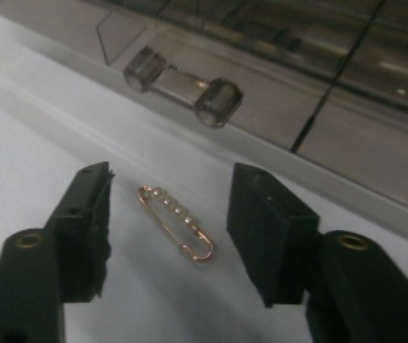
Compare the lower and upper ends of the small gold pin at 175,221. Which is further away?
upper
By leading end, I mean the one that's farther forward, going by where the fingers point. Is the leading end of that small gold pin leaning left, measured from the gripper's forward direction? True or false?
true
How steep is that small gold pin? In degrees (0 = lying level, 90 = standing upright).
1°
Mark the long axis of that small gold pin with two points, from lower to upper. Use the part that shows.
210,259 and 142,185
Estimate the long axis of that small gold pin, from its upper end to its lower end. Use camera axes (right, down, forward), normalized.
x=0.69, y=0.65, z=-0.31
